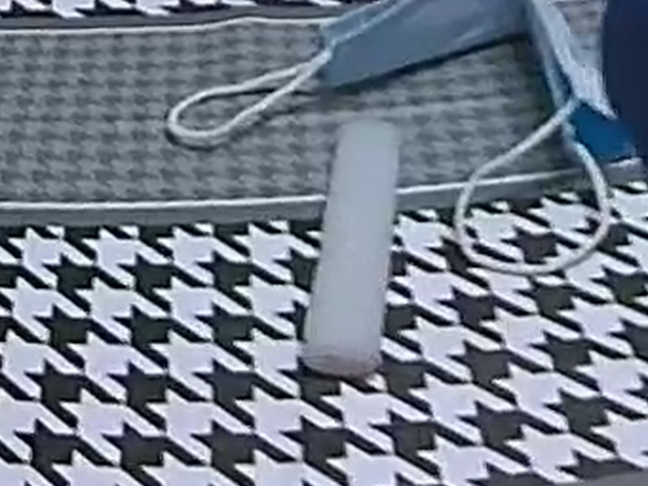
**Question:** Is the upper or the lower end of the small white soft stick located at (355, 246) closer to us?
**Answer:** Lower

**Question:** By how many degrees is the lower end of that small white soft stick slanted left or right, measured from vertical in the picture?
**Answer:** Left by 7°

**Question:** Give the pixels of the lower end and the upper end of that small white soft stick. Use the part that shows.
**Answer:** (336, 378) and (370, 113)

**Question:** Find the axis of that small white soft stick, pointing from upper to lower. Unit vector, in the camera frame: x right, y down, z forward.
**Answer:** (-0.09, 0.73, -0.68)

